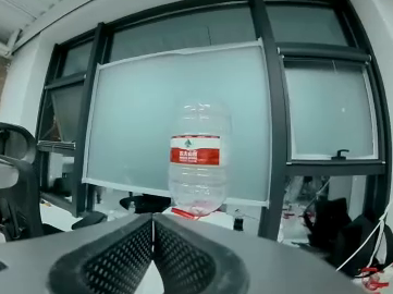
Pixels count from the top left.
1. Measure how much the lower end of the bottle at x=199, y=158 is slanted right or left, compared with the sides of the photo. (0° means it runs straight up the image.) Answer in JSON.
{"direction": "left", "degrees": 2}
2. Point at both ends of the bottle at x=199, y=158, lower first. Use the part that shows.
x=196, y=218 and x=199, y=101
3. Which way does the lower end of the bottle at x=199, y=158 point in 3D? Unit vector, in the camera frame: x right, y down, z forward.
(-0.02, 1.00, 0.01)
